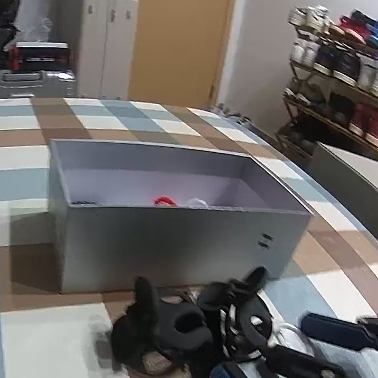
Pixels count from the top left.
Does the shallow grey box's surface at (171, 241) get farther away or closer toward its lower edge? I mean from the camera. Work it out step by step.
Normal (right, down, forward): x=0.41, y=0.50, z=-0.76
Result: farther away

